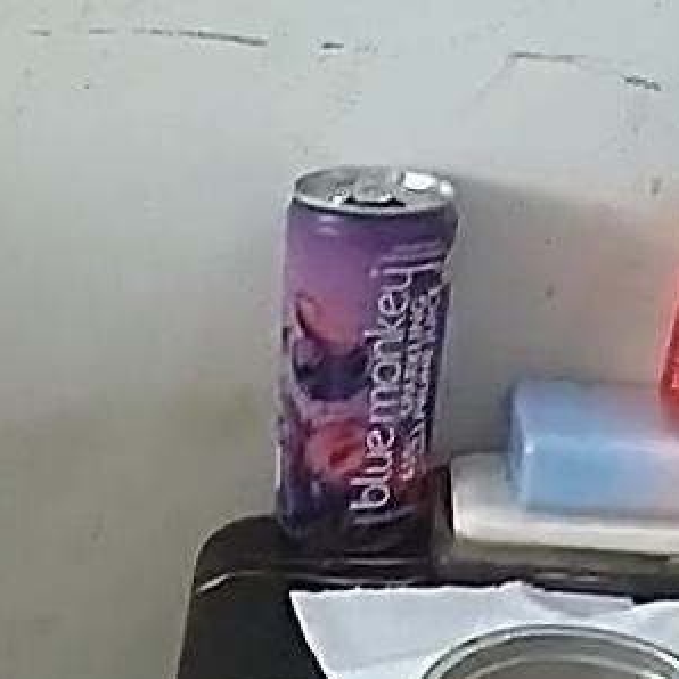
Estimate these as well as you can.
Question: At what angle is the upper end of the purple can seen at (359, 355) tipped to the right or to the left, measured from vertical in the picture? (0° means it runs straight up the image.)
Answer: Right by 4 deg

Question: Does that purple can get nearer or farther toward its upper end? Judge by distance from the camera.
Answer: Nearer

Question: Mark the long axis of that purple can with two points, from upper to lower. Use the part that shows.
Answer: (372, 167) and (348, 545)

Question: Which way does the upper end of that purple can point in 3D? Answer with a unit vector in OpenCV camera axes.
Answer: x=0.04, y=-0.92, z=-0.38

